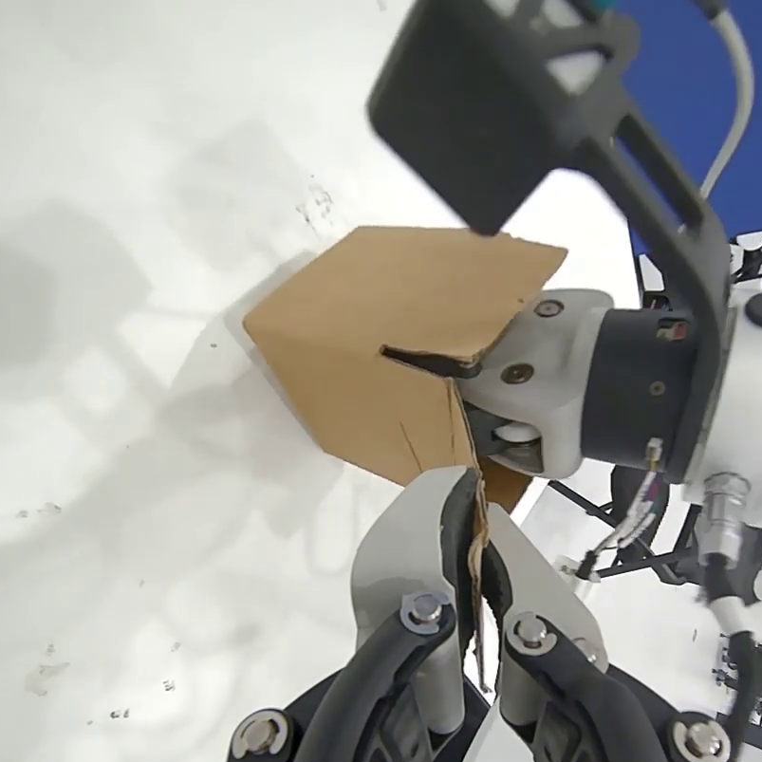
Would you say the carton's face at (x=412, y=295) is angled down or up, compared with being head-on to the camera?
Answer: Up
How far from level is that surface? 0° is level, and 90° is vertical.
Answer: 74 degrees
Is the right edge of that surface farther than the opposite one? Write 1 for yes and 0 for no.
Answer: 0
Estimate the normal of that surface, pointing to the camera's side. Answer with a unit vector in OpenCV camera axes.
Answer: x=-0.34, y=-0.73, z=-0.59
